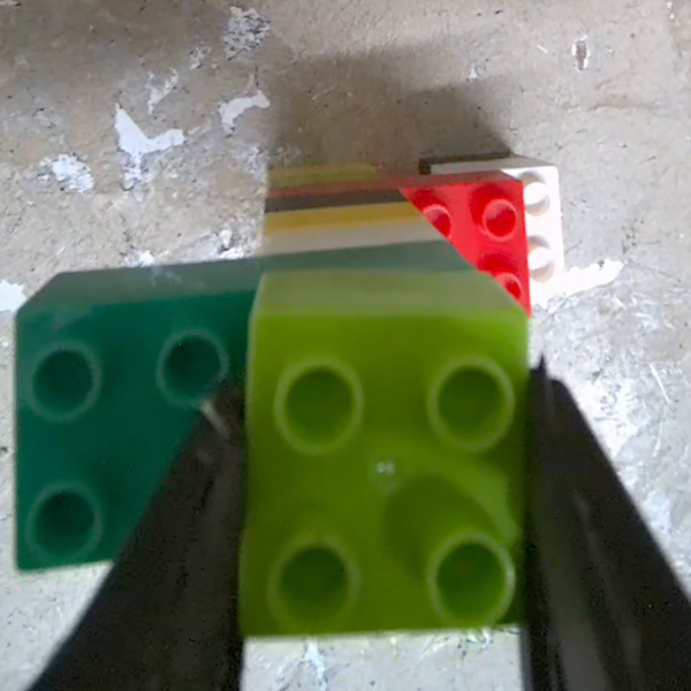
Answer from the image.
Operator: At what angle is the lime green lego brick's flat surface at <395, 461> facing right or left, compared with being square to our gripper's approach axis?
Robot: 4 degrees right
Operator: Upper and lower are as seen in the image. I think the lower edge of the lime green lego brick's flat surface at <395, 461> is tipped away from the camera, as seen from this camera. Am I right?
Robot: yes
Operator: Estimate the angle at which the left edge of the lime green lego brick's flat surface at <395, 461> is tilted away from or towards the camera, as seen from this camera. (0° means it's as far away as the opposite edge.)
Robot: 3 degrees towards
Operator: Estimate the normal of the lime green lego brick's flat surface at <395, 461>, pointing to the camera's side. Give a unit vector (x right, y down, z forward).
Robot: (-0.01, 0.27, -0.96)
